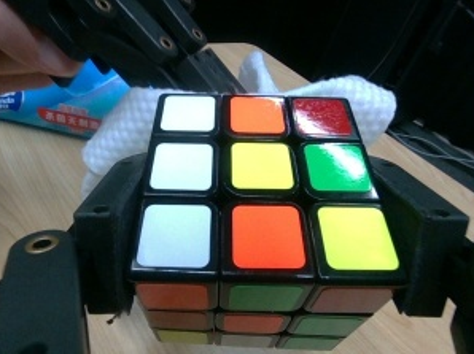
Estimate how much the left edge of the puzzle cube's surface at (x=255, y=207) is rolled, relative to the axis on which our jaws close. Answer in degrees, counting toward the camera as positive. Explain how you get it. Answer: Normal (right, down, forward): (0.06, -0.60, -0.80)
Line between the fingertips: (1.00, 0.00, 0.06)
Result: 0
